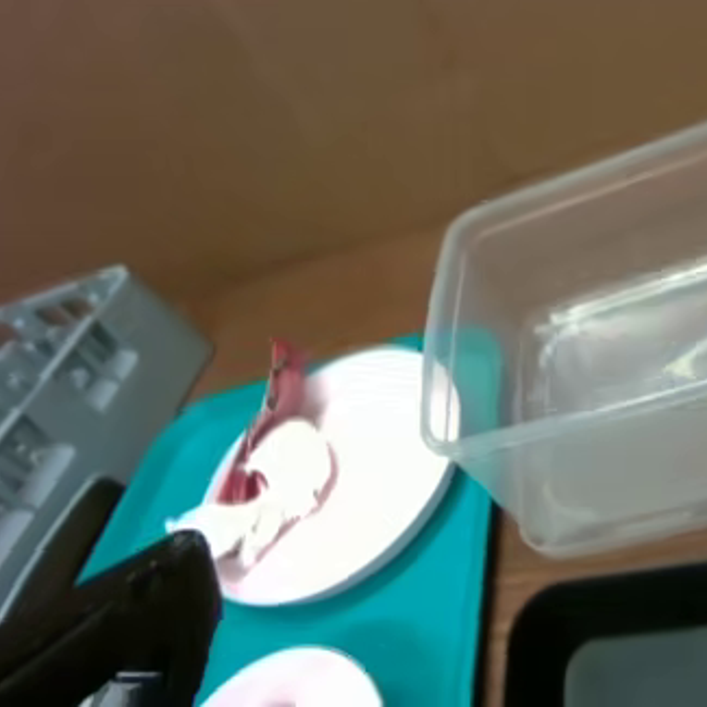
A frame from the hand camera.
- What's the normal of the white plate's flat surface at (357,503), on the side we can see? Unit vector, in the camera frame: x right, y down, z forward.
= [-0.53, -0.68, -0.50]
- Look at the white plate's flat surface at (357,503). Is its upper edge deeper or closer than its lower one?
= deeper
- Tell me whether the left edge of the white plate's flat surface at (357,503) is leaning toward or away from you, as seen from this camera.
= away from me
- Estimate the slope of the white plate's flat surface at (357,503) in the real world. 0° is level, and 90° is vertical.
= 2°
